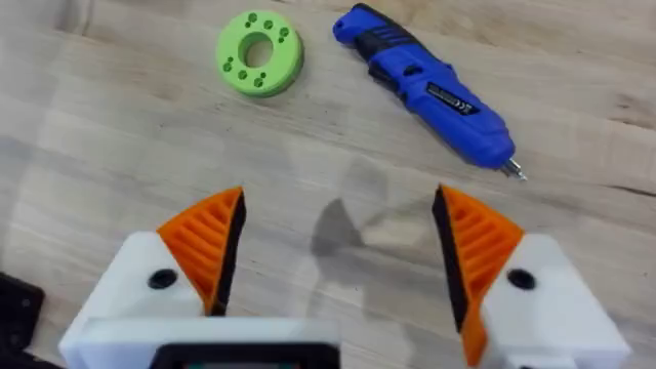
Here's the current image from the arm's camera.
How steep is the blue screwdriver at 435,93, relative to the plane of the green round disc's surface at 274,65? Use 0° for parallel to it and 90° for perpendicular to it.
3 degrees.

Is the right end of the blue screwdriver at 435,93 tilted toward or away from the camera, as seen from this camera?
Toward the camera.

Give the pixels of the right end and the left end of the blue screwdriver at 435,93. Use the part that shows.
524,180 and 347,7

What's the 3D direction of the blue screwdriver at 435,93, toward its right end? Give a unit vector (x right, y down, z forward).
(0.64, 0.74, -0.20)

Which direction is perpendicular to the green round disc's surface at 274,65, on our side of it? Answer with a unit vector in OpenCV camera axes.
(-0.17, -0.06, -0.98)

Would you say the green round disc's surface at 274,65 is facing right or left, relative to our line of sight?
Left.

